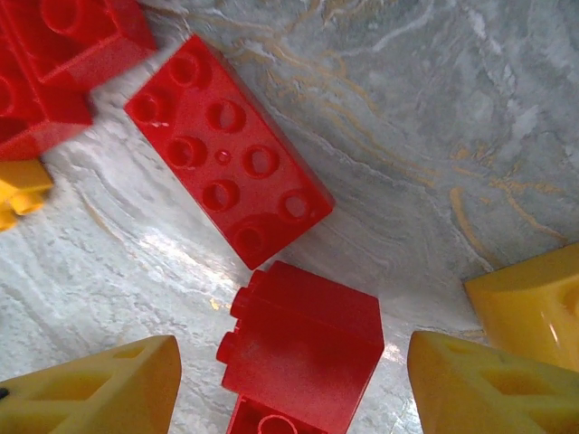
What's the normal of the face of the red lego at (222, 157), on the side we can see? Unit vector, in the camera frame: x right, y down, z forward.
[-0.18, 0.18, -0.97]

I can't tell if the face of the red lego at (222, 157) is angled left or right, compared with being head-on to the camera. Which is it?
left

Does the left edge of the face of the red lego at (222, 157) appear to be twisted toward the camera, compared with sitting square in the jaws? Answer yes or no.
no

